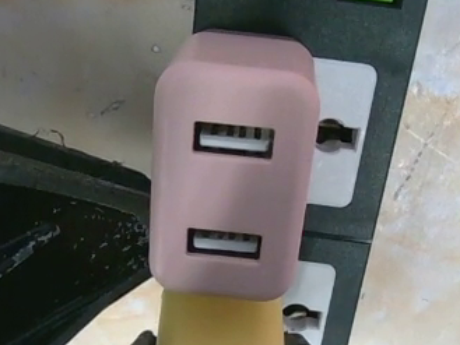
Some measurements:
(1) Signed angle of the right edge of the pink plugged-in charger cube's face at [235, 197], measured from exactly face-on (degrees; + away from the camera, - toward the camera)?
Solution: -4
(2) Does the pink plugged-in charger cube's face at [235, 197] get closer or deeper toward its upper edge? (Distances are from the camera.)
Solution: Closer.
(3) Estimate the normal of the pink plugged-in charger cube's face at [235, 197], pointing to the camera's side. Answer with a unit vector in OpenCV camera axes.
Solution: (-0.08, 0.29, -0.95)
